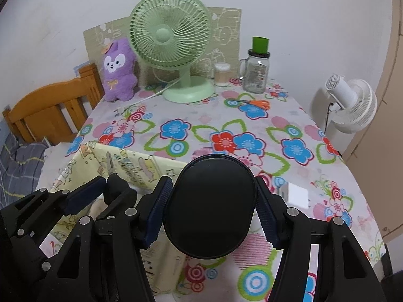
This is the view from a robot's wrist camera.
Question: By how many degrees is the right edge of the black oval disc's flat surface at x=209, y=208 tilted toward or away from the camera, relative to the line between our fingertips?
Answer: Toward by 3°

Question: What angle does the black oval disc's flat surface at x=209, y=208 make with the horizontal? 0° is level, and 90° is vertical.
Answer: 11°

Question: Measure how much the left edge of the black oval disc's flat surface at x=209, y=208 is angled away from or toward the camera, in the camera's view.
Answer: Away by 4°

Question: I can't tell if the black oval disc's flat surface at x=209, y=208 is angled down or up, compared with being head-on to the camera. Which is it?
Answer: Up

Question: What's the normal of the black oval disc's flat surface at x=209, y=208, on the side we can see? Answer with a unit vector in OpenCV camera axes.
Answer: (-0.10, -0.53, -0.84)

